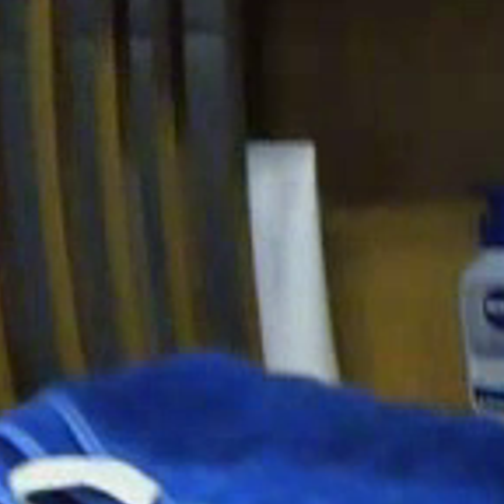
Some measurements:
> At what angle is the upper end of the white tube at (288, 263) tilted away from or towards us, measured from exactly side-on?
7° towards us
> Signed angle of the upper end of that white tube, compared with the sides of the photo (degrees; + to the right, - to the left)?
-6
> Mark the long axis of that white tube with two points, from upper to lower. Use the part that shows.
(279, 139) and (303, 386)
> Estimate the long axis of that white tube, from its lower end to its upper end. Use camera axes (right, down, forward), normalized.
[-0.09, -0.99, -0.11]
